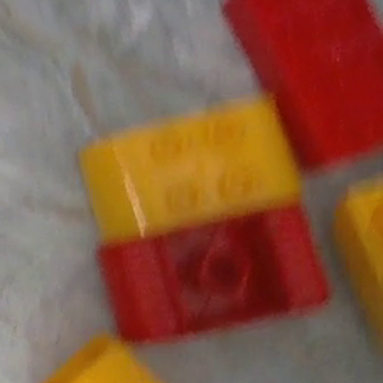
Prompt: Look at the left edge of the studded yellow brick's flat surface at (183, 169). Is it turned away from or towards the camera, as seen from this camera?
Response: towards the camera

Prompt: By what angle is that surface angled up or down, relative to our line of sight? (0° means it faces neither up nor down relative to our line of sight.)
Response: up by 8 deg

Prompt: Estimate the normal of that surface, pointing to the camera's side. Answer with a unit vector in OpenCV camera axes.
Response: (0.28, -0.10, -0.95)

